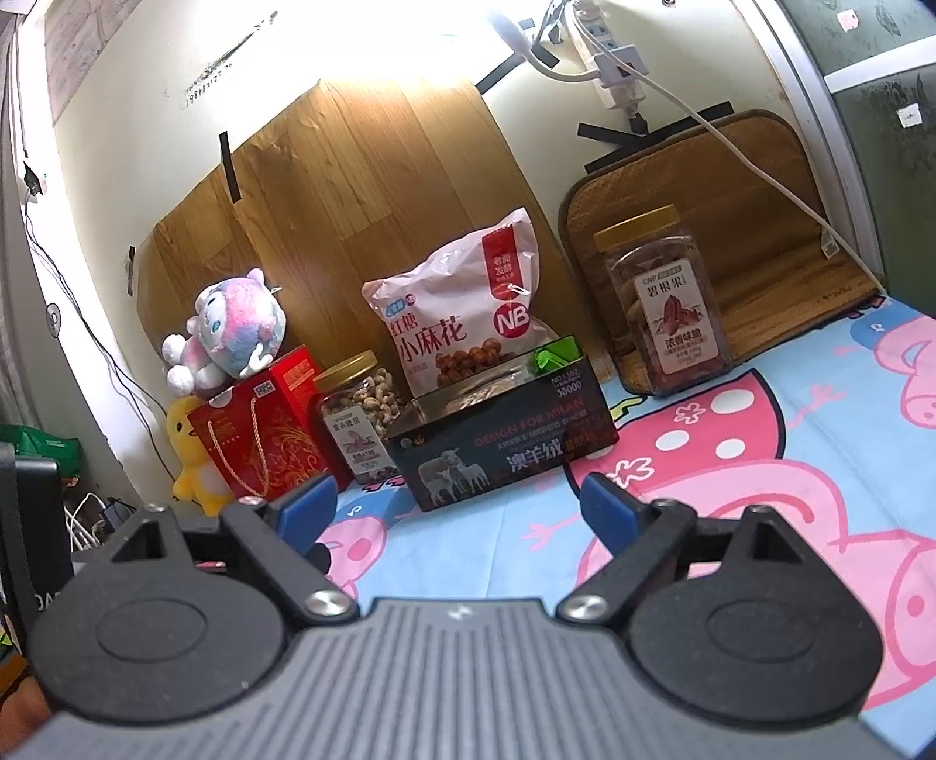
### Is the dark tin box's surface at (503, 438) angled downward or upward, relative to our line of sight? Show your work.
Normal (right, down, forward): x=-0.11, y=0.27, z=-0.96
Result: downward

